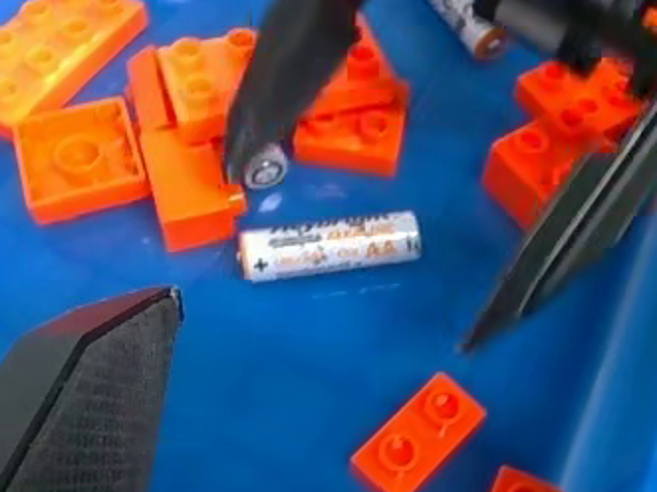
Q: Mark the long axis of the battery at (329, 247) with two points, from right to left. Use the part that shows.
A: (419, 236) and (238, 258)
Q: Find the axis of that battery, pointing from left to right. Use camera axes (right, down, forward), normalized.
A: x=0.99, y=-0.12, z=0.12
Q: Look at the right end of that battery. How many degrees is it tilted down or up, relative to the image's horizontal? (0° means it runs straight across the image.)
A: 7° up
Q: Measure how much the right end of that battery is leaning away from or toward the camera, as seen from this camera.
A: 7° away
